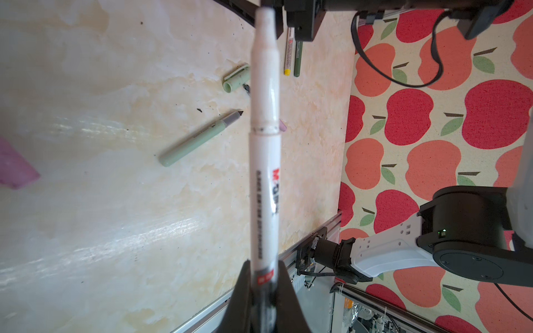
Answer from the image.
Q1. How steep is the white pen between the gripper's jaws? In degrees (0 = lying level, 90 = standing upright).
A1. 3 degrees

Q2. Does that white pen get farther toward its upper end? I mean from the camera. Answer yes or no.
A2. No

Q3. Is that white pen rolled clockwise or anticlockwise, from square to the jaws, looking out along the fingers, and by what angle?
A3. 0 degrees

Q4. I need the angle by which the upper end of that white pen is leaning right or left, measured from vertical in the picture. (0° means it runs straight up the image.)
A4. 0 degrees

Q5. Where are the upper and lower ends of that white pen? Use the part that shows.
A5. column 264, row 7 and column 264, row 332

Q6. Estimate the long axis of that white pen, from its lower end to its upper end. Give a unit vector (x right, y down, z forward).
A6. (0.00, -0.96, -0.28)

